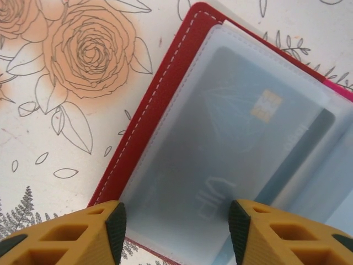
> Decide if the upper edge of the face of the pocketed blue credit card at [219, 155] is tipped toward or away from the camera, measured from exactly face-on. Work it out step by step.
Normal (right, down, forward): (-0.07, 0.20, -0.98)
Result: toward the camera
